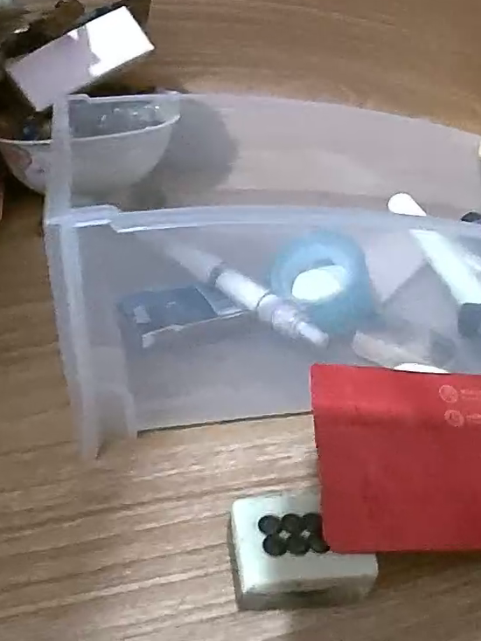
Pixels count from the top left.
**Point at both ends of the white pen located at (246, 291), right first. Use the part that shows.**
(325, 345) and (164, 241)

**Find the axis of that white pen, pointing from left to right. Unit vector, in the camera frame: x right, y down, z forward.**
[0.67, 0.41, 0.62]

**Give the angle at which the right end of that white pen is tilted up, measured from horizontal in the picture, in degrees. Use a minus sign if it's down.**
-33

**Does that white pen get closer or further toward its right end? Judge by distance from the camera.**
Further

